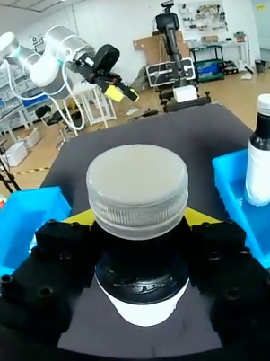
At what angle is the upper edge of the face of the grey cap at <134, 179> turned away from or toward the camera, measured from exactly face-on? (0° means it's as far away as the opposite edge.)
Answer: 43 degrees away from the camera
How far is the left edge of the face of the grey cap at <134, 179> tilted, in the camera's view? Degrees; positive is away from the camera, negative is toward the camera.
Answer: 3
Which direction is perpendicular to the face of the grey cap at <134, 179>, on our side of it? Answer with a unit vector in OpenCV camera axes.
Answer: x=-0.04, y=-0.67, z=-0.74
